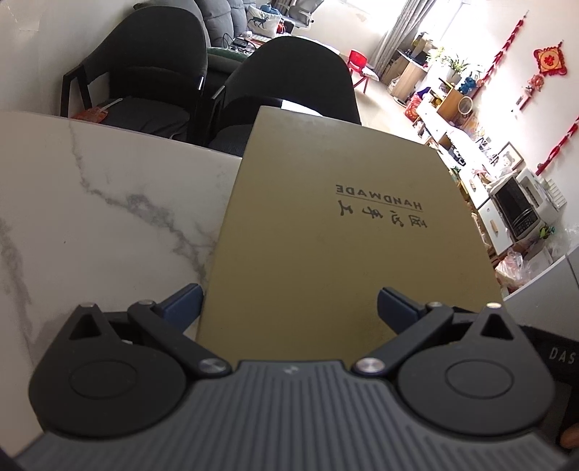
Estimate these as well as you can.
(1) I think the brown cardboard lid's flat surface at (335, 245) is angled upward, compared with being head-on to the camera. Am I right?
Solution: Yep.
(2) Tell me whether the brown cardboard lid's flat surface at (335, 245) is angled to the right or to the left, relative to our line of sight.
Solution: Right.
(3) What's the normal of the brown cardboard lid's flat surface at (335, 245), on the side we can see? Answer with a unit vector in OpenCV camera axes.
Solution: x=0.17, y=-0.58, z=-0.80
